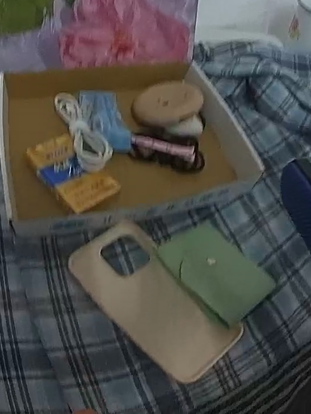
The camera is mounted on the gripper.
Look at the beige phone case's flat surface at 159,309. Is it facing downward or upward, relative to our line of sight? Upward
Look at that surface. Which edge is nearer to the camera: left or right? The left edge
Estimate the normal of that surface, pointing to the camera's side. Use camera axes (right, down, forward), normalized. x=0.17, y=-0.56, z=-0.81
